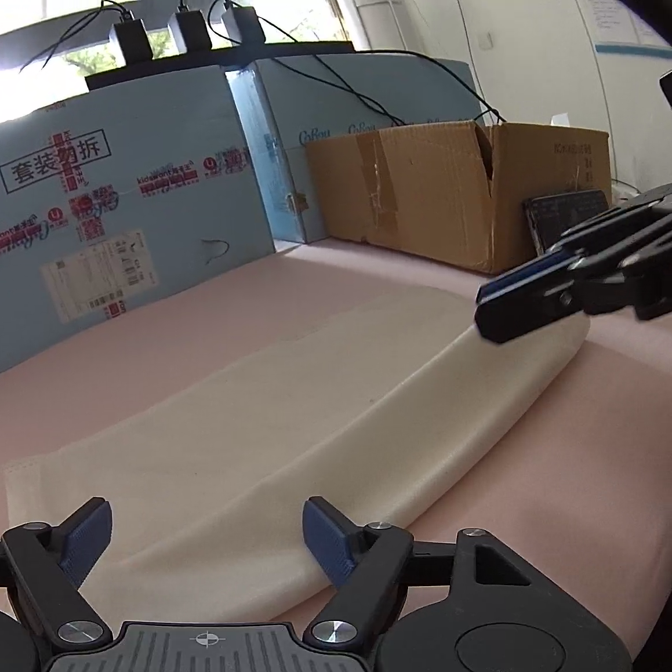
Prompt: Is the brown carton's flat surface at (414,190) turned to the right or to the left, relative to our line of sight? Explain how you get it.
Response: Normal (right, down, forward): [-0.84, 0.36, -0.40]
Result: To the left.

